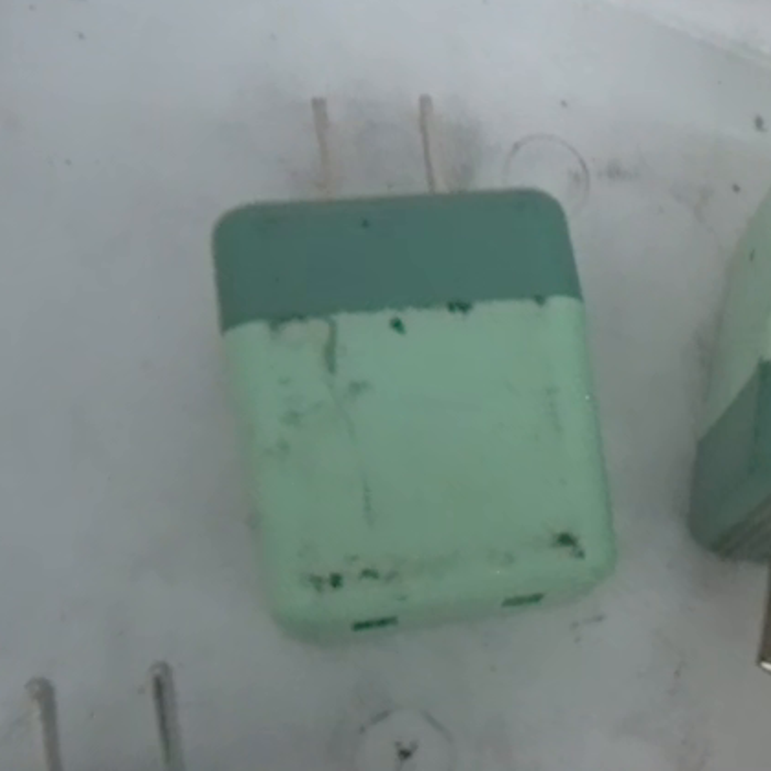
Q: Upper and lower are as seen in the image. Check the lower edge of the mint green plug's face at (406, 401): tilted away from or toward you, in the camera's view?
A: toward
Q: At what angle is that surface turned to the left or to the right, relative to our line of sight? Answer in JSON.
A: {"direction": "none", "degrees": 0}
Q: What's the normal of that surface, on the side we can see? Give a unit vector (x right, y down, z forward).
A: x=-0.02, y=-0.28, z=-0.96
